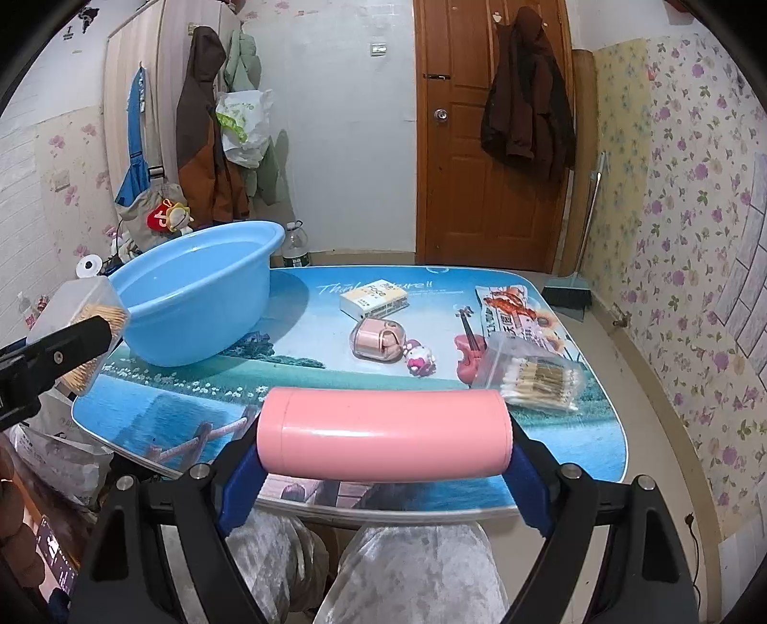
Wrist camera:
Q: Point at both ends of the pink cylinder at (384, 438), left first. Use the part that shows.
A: (257, 431) and (511, 431)
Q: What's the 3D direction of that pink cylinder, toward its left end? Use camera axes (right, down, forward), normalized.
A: [-1.00, -0.01, -0.02]
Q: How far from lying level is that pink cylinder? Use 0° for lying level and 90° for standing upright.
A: 2°
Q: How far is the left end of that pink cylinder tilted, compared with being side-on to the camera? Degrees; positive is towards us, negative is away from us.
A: 2
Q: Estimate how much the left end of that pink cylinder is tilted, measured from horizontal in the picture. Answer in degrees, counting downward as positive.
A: 0
